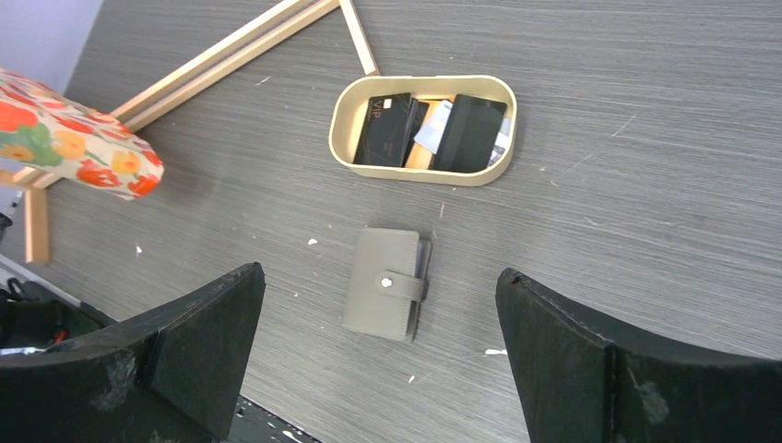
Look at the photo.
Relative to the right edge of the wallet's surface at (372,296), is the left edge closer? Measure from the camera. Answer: No
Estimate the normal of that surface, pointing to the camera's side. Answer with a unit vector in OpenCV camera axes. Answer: x=-0.35, y=-0.22, z=-0.91
